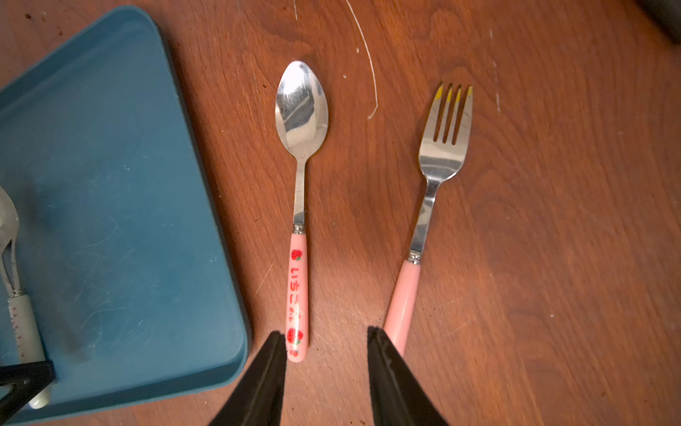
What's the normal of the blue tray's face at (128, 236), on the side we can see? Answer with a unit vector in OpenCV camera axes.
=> (-0.16, 0.05, -0.99)
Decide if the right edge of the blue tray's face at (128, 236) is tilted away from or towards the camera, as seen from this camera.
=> towards
